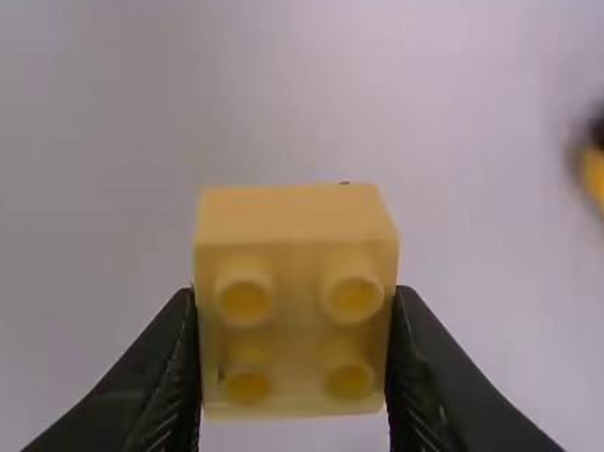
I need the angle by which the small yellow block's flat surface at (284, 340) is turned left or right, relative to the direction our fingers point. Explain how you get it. Normal (right, down, forward): [0.02, 0.52, -0.85]
Fingers: [-0.03, -0.60, 0.80]
Result: 0°
